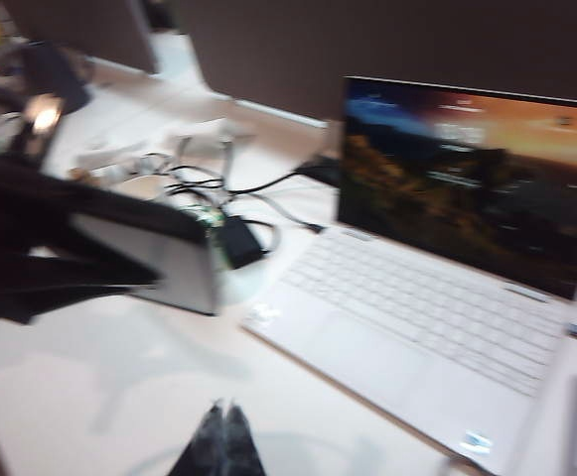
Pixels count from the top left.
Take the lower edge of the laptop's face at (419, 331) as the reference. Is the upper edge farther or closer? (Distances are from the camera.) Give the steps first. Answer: Normal (right, down, forward): [-0.18, -0.75, -0.64]
Result: farther
